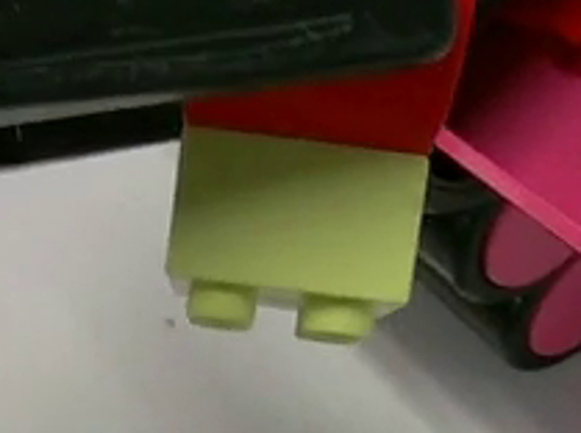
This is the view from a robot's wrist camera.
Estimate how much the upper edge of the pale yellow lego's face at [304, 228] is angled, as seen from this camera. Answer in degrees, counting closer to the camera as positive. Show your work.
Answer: Normal (right, down, forward): x=0.14, y=-0.04, z=-0.99
Result: -1
